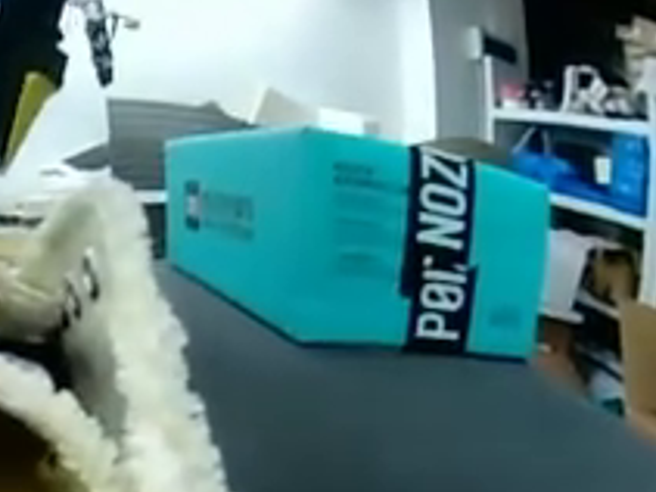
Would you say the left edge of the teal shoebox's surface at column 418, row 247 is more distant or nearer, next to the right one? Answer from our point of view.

Nearer.

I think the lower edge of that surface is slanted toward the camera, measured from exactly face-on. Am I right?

No.

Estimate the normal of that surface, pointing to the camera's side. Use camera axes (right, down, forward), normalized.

x=0.46, y=0.14, z=-0.88

